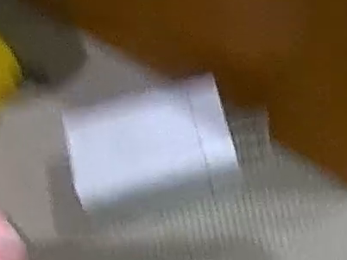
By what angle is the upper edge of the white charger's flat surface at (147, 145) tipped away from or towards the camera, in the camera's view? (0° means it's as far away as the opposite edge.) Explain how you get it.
Normal (right, down, forward): x=-0.12, y=-0.54, z=-0.83
Result: 32° away

